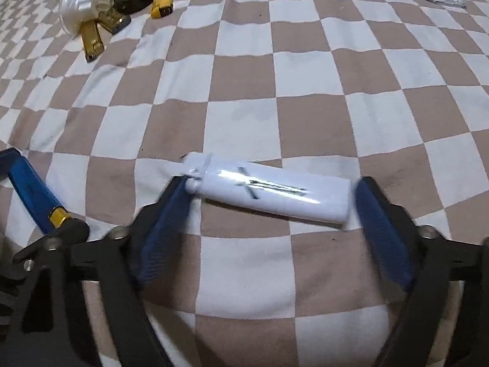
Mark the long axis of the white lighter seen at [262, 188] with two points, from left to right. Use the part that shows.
[172, 164] and [352, 205]
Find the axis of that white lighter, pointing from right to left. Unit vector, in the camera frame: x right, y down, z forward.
x=-0.95, y=-0.22, z=0.20
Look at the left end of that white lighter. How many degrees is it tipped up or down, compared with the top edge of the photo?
up by 13 deg
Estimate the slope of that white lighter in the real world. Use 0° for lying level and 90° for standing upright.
1 deg
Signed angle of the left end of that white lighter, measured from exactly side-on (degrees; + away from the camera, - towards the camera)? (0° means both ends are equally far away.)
9
